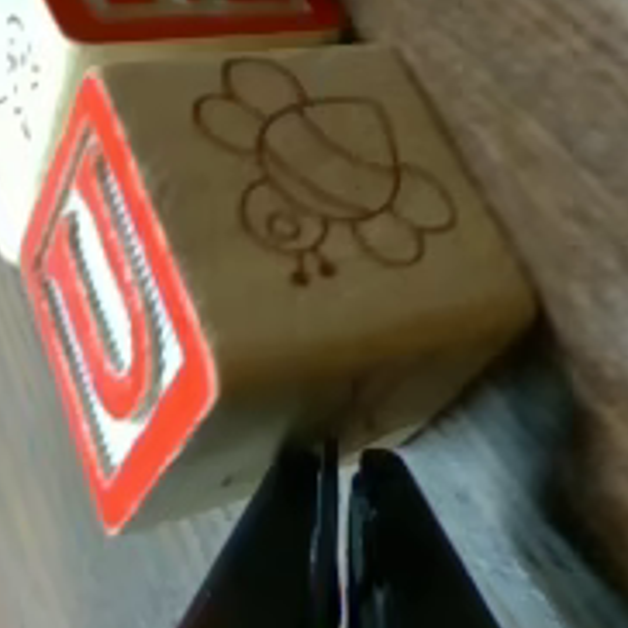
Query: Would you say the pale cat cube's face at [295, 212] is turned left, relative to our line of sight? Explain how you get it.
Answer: Normal (right, down, forward): [0.30, -0.46, -0.84]
Result: no
